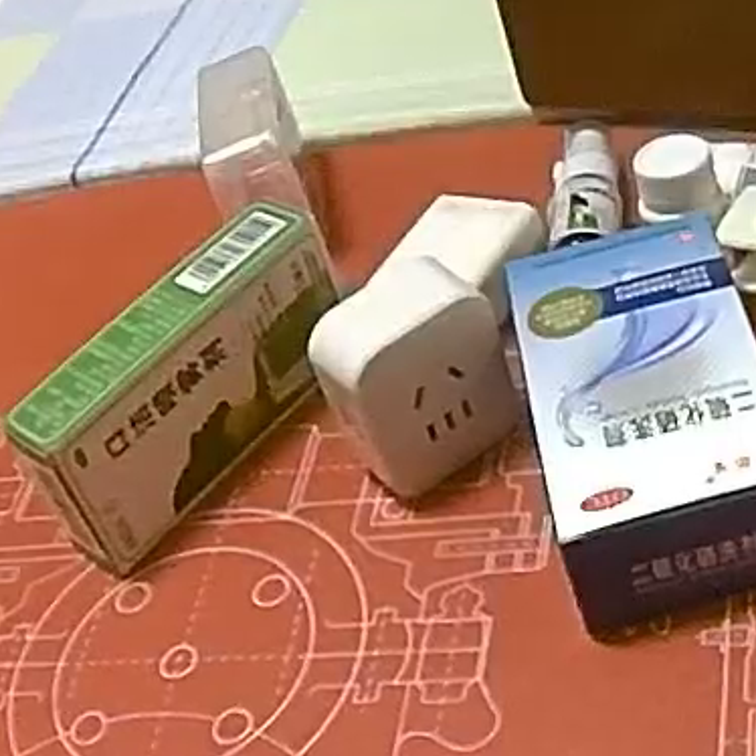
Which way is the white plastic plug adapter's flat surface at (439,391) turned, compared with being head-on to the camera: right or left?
Right.

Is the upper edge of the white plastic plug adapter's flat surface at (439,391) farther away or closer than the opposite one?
Closer.

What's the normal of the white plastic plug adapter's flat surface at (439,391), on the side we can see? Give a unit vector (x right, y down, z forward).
x=0.49, y=0.44, z=-0.75

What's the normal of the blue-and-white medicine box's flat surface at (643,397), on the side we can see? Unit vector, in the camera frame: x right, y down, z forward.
x=-0.31, y=-0.72, z=-0.62

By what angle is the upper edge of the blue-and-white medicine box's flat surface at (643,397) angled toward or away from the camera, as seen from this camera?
Away from the camera by 47°.

